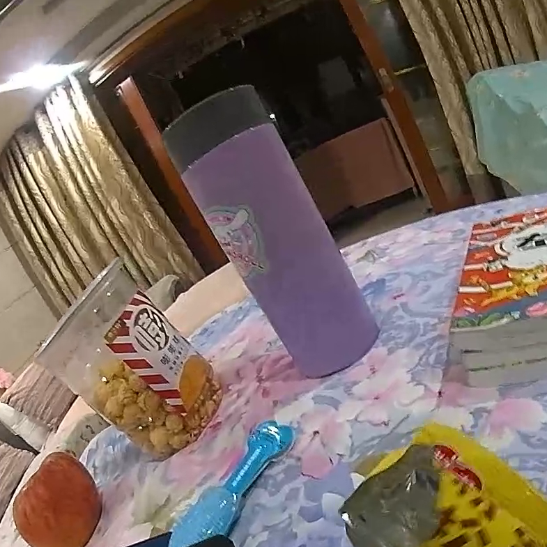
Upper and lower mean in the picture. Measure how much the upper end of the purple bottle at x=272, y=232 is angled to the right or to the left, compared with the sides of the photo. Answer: 30° left
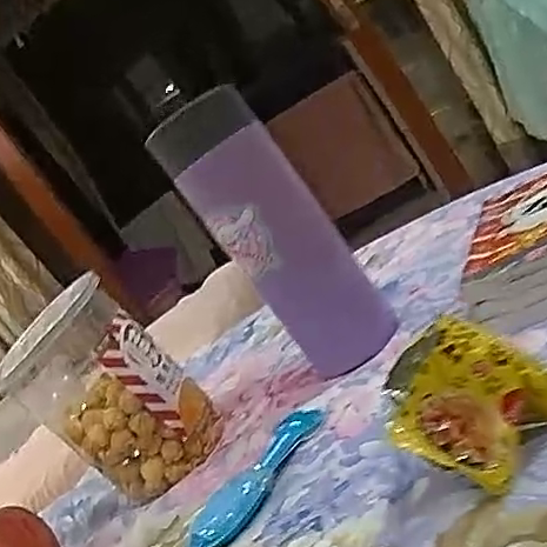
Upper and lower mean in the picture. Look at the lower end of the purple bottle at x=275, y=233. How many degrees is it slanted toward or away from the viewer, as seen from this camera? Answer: 6° away
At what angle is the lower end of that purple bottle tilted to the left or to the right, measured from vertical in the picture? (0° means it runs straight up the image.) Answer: 37° right
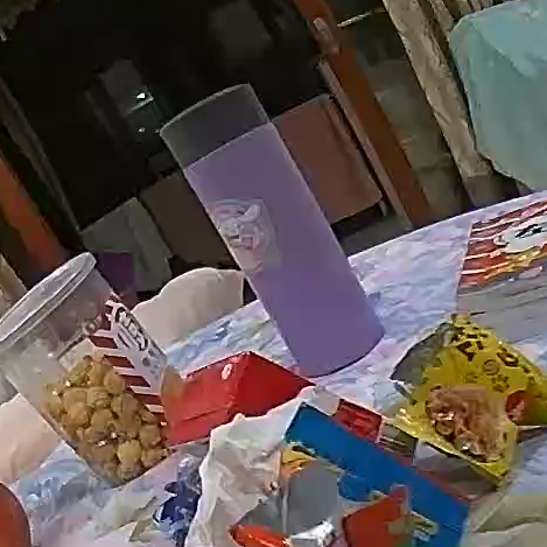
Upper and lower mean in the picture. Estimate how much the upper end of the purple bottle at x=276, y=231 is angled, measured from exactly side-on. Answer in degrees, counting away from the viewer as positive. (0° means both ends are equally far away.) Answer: -7
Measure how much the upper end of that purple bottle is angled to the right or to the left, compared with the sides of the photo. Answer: 28° left
